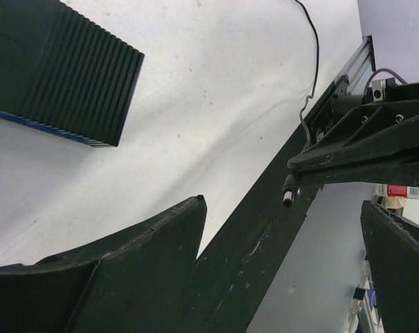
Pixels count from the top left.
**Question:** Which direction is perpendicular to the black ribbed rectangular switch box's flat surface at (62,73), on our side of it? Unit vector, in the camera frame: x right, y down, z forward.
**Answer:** x=0.70, y=0.05, z=-0.71

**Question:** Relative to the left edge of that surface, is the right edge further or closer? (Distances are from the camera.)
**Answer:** further

